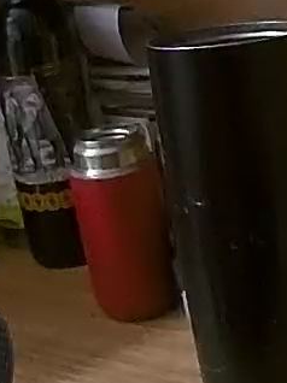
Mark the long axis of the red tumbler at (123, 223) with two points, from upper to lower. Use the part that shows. (107, 127) and (140, 320)
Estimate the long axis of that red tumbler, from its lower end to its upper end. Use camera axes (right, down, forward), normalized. x=-0.14, y=-0.95, z=-0.27
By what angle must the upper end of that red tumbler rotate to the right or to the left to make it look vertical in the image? Turn it right by 10 deg.
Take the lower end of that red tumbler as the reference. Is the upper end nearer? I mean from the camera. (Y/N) Y
